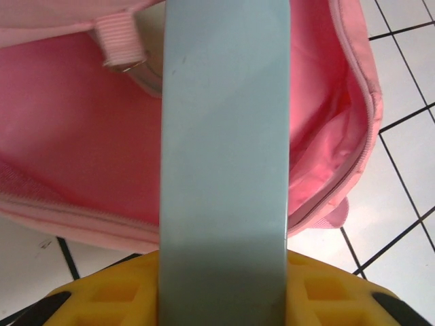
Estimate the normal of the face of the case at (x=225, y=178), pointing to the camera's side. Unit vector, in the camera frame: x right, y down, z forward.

[0.01, -0.03, -1.00]

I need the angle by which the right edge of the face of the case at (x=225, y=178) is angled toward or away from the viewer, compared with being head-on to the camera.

away from the viewer by 2°

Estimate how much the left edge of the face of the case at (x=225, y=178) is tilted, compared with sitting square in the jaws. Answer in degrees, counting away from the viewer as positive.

-1

